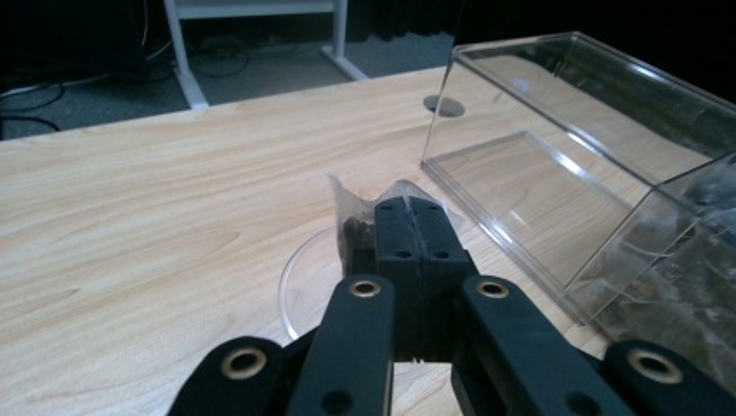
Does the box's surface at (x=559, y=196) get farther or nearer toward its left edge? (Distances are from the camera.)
farther
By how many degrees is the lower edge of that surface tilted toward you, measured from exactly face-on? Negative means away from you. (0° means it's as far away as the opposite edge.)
-20
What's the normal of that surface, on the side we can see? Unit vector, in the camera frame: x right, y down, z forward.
x=-0.84, y=0.30, z=-0.45
